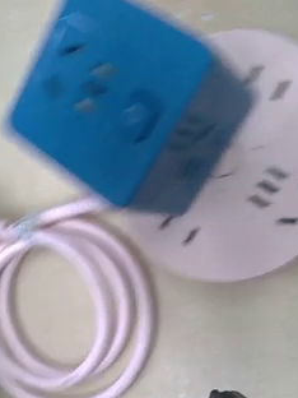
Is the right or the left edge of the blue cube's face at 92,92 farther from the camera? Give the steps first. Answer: Normal (right, down, forward): (-0.38, -0.06, -0.92)
Result: The left edge.
